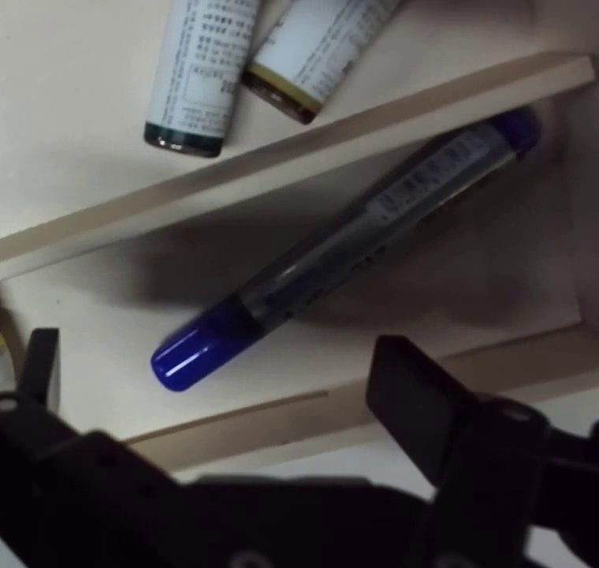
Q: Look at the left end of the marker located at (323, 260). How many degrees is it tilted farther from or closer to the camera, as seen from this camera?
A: Farther by 3 degrees
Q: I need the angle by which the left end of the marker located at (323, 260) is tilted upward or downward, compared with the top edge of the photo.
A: Down by 36 degrees
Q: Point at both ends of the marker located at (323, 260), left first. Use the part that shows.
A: (158, 380) and (531, 109)
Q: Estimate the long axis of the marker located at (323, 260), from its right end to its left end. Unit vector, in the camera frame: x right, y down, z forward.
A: [-0.79, 0.60, 0.09]
